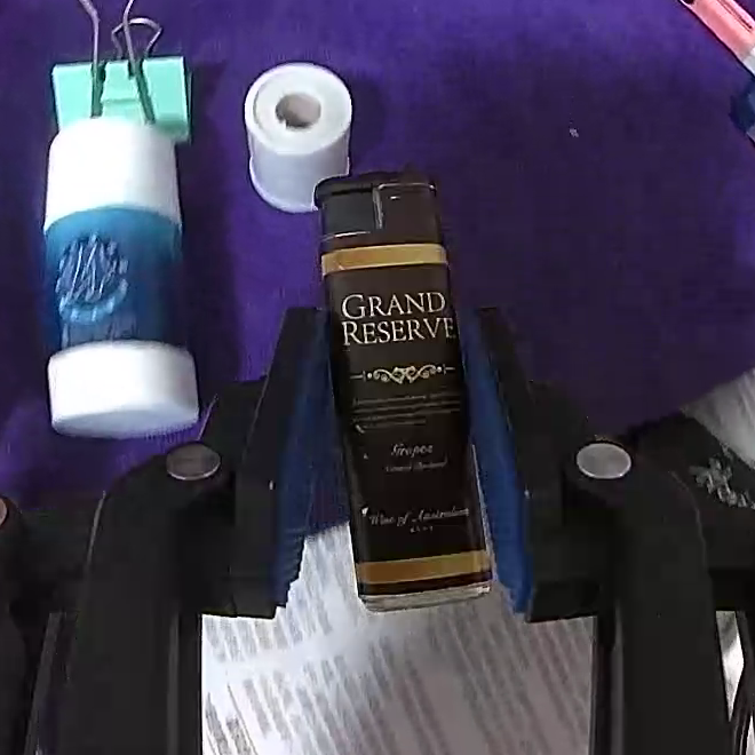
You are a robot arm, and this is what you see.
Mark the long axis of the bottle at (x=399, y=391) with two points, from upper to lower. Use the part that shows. (x=383, y=173) and (x=416, y=607)
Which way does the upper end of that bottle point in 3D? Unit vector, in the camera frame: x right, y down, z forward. [-0.06, -0.99, 0.14]
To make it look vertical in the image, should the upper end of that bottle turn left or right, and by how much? Turn it right by 4 degrees.
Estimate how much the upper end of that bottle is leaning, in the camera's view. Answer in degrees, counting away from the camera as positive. 8
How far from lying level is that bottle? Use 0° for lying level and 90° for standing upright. 3 degrees.
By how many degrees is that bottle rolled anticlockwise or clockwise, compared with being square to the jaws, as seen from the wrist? Anticlockwise by 5 degrees.
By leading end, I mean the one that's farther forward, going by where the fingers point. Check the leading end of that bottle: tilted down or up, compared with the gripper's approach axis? Up.
